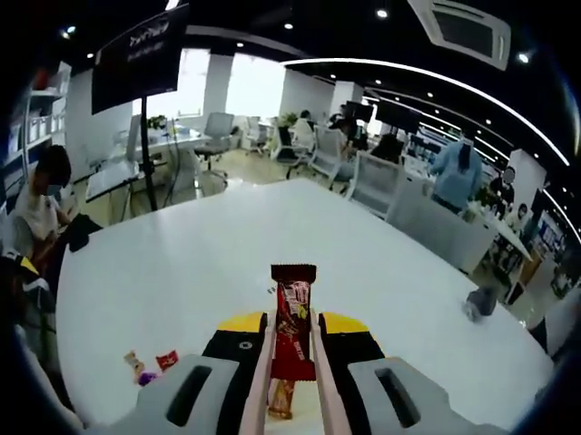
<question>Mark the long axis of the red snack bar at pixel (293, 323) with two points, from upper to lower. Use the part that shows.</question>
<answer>(295, 265) and (292, 380)</answer>
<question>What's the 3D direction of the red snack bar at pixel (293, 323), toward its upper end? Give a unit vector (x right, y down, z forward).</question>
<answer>x=0.04, y=-0.80, z=0.60</answer>
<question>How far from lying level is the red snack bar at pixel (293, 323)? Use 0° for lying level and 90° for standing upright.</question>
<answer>22°</answer>
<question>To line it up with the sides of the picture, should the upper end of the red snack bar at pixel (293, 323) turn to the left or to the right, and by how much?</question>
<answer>turn it left by 2°</answer>
